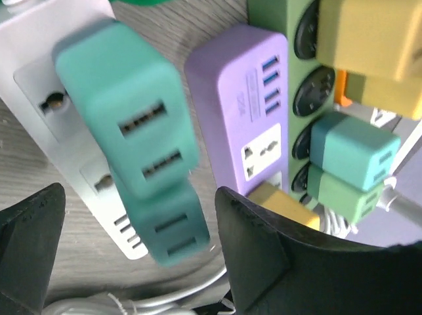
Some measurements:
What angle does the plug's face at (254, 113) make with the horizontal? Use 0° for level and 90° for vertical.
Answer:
1 degree
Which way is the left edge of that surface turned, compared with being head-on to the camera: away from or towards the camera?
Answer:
Towards the camera
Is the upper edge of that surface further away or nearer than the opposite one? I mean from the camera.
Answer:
Nearer
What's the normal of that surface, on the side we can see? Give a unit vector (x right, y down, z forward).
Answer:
(0.60, 0.50, -0.62)
